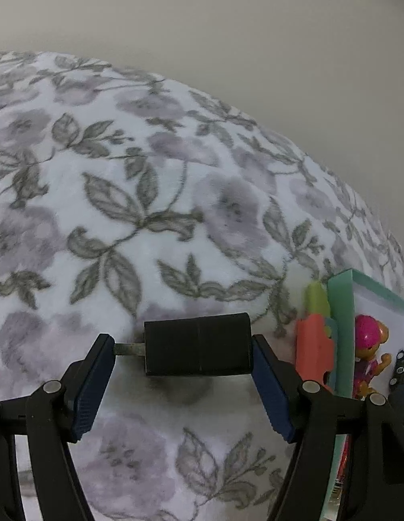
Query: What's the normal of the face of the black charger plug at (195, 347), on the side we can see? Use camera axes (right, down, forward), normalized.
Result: (0.09, -0.41, -0.91)
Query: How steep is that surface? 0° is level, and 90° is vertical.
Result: 17°
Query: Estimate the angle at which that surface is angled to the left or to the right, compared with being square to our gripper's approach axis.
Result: left by 1°
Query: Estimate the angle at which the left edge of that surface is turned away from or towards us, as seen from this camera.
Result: towards by 4°
